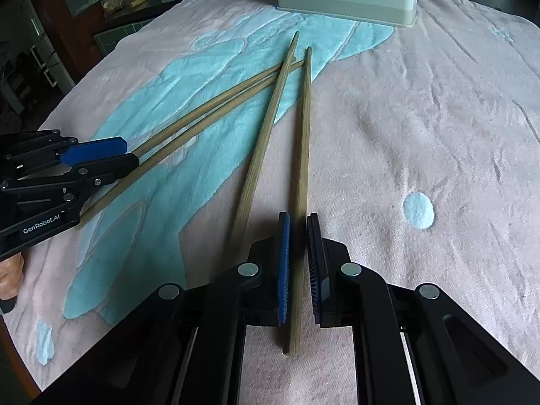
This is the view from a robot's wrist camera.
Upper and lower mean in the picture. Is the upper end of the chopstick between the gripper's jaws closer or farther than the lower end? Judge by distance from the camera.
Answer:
farther
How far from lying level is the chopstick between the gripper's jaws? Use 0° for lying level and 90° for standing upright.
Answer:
0 degrees
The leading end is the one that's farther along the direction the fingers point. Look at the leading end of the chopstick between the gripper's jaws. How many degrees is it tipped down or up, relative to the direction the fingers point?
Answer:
38 degrees up
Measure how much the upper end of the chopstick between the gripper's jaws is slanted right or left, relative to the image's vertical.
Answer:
3 degrees right
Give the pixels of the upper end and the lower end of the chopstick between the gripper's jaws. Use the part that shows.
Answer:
(308,46) and (292,355)
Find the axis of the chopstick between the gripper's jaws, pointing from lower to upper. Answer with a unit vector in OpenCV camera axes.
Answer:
[0.11, -0.89, 0.44]
